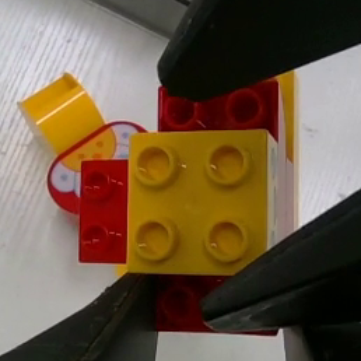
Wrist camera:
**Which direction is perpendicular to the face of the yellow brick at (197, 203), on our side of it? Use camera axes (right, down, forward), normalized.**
x=-0.25, y=-0.10, z=-0.96

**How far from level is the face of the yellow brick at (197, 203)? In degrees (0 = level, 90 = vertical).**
25 deg

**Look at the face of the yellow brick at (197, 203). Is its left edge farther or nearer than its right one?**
Farther

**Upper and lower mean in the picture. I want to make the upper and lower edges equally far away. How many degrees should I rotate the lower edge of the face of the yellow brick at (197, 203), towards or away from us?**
Turn it 3 deg away from us

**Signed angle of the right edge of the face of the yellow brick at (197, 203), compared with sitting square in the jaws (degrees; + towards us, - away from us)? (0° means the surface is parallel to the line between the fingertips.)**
8

